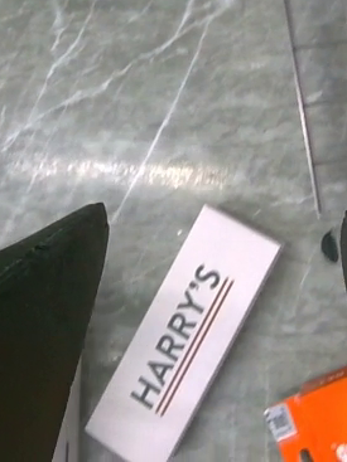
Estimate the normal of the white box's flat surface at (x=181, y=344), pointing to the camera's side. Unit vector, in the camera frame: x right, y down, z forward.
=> x=-0.31, y=-0.01, z=-0.95
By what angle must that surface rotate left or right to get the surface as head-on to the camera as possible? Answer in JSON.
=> {"turn": "right", "degrees": 17}
